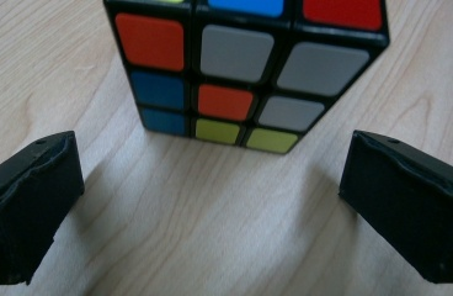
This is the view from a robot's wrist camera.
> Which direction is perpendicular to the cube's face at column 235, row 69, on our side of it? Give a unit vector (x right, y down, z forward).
x=-0.13, y=0.90, z=-0.42
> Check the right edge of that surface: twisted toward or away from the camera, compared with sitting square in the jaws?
toward the camera
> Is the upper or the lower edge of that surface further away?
the lower edge
